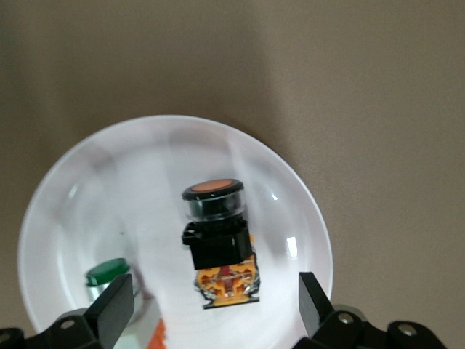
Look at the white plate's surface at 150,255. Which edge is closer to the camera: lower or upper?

Upper.

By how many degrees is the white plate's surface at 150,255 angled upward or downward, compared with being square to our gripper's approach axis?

2° down.

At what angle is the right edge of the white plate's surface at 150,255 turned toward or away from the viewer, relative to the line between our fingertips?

2° toward.

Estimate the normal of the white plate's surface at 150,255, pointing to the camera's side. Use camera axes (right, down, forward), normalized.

x=-0.03, y=0.15, z=-0.99

